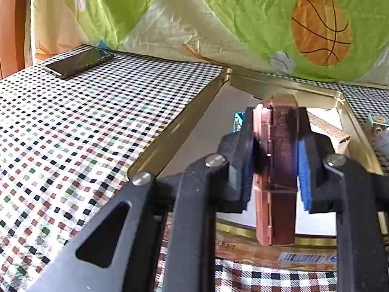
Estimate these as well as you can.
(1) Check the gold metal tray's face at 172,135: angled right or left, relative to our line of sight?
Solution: right
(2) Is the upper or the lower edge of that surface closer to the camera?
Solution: upper
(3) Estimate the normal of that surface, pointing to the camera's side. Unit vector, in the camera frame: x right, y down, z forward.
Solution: [0.93, 0.24, -0.28]
